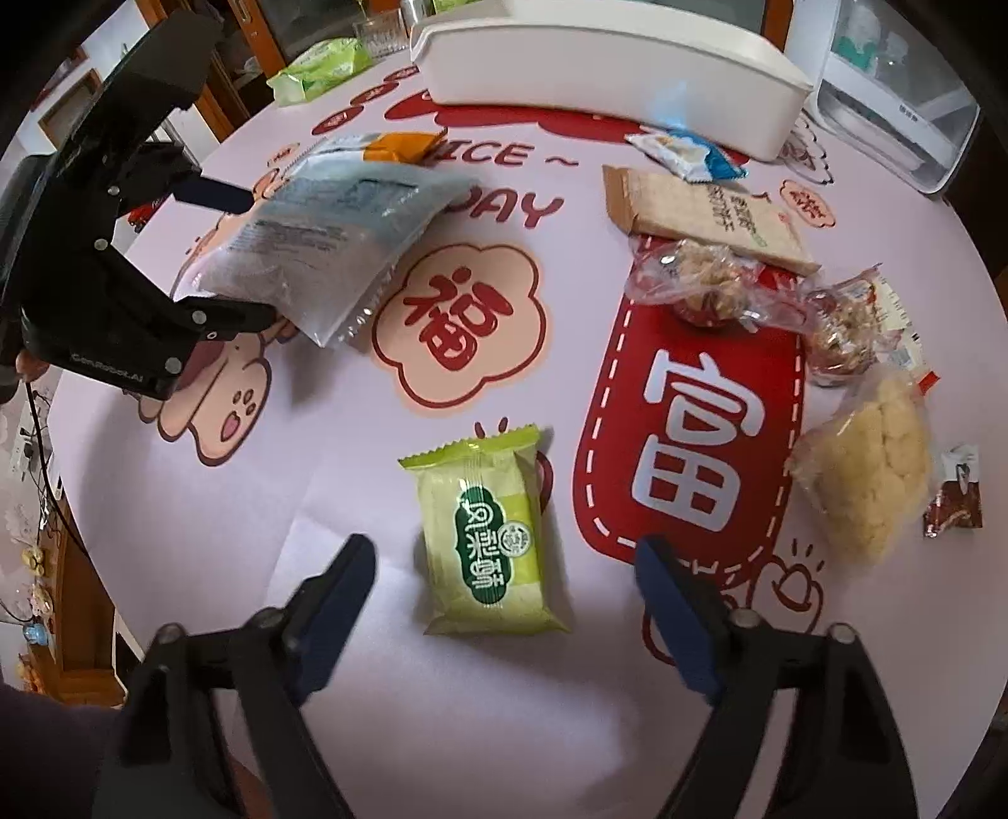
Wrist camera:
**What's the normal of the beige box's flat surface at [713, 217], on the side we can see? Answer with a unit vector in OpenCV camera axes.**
[-0.12, -0.39, -0.91]

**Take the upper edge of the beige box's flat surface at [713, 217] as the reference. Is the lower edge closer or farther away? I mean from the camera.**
closer

